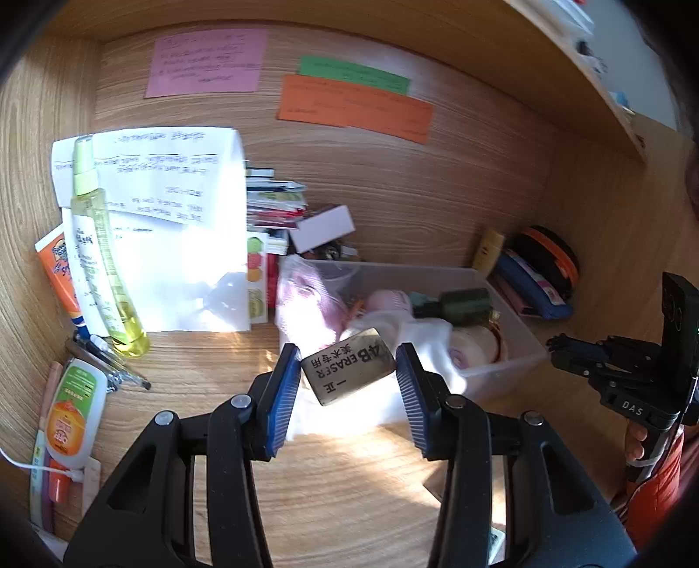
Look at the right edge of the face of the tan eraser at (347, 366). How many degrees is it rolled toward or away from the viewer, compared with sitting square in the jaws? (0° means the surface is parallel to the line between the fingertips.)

2 degrees away

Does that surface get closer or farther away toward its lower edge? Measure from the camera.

closer

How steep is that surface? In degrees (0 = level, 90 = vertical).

26 degrees

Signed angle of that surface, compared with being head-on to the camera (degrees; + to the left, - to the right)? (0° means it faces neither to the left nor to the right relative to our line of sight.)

-2

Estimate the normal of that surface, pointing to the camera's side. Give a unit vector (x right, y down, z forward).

[0.04, -0.50, -0.86]

